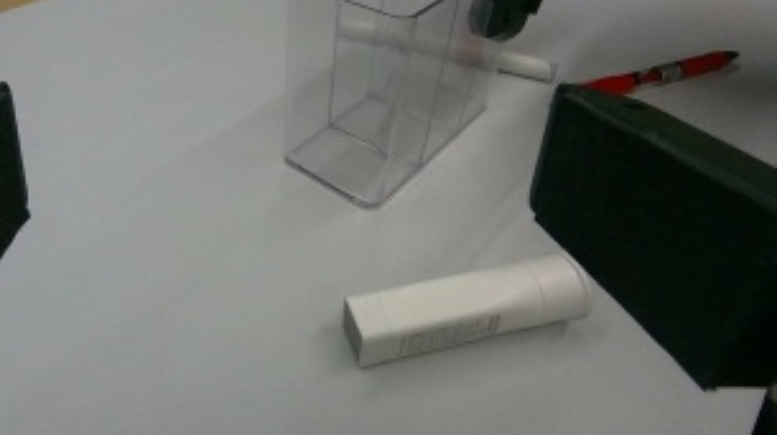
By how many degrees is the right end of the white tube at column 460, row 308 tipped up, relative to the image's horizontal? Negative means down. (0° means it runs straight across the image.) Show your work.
Ends: right column 589, row 282; left column 345, row 332
Result: 11
